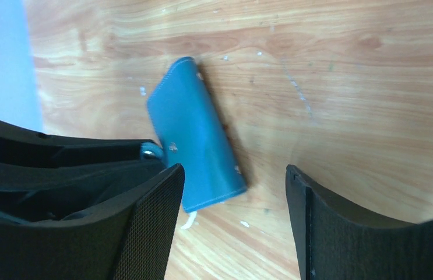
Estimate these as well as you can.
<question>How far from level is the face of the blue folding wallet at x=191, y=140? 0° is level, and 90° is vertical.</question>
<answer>1°</answer>
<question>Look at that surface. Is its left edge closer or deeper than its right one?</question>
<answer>deeper</answer>
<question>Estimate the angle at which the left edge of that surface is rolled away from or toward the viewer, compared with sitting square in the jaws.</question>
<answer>away by 41°</answer>
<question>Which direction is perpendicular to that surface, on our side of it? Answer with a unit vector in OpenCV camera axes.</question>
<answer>(-0.74, 0.16, -0.65)</answer>
